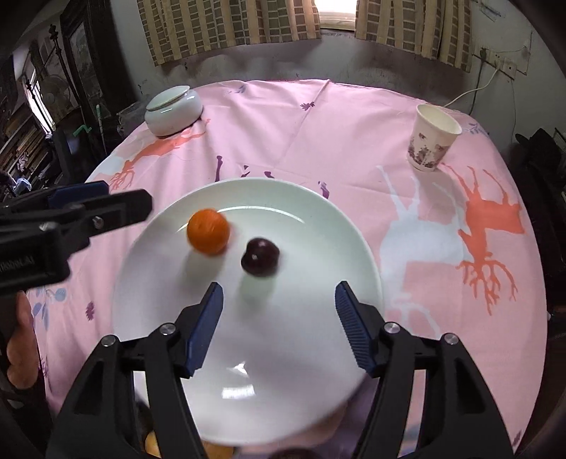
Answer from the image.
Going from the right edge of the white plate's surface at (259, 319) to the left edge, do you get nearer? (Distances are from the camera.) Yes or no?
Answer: No
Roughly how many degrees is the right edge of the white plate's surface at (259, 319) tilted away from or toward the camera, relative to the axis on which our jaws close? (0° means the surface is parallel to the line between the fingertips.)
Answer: 8° toward
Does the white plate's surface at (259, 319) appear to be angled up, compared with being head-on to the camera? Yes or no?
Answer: Yes
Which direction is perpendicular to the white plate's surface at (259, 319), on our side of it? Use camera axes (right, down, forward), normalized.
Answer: x=-0.12, y=-0.53, z=-0.84
